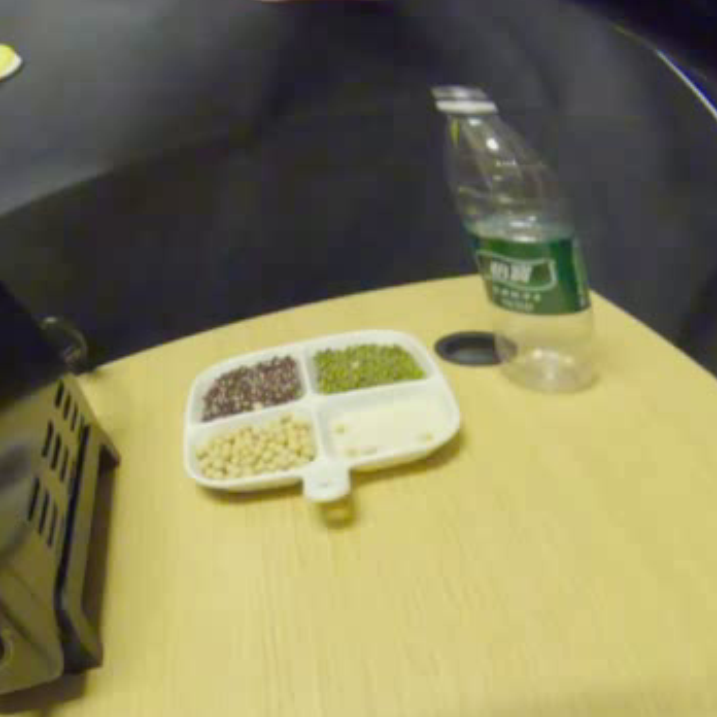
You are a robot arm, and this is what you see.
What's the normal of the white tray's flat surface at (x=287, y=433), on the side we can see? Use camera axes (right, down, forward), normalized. [-0.19, -0.83, -0.52]
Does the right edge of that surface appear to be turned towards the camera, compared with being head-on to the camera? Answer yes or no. Yes
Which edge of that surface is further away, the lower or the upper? Upper
